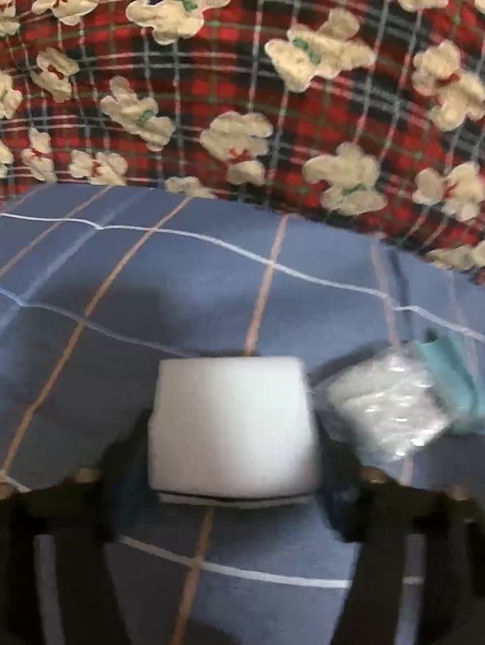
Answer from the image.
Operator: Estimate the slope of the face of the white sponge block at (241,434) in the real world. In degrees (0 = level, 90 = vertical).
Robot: 8°.
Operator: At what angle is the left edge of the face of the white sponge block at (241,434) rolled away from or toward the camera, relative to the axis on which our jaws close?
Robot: 1° away.
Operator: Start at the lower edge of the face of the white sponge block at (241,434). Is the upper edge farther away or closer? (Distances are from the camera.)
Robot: Farther away.
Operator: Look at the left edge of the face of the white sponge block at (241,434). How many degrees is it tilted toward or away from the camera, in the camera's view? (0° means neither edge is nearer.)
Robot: 2° toward.
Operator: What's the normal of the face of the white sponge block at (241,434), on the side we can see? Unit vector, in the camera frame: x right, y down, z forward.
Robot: [0.04, -0.66, -0.75]
